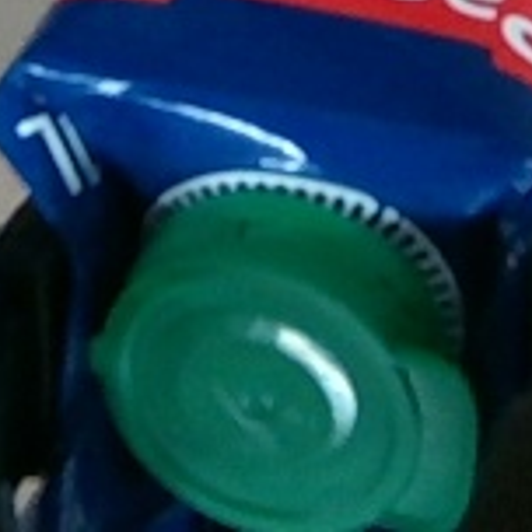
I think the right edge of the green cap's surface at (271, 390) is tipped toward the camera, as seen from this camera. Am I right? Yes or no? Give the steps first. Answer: Normal (right, down, forward): (-0.24, 0.57, -0.78)
Result: yes
